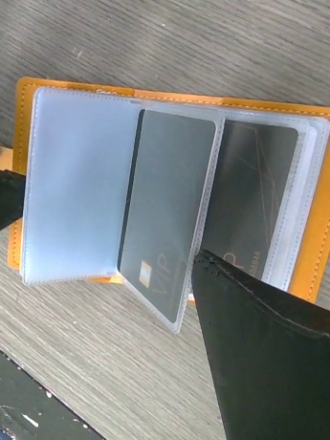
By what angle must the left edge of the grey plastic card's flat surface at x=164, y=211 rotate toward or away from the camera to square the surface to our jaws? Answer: Turn it 64 degrees toward the camera.
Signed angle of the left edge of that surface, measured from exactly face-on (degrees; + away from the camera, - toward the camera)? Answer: 54
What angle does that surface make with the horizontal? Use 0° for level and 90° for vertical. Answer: 42 degrees.
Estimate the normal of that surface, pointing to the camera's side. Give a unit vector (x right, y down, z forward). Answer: x=-0.80, y=0.01, z=-0.60
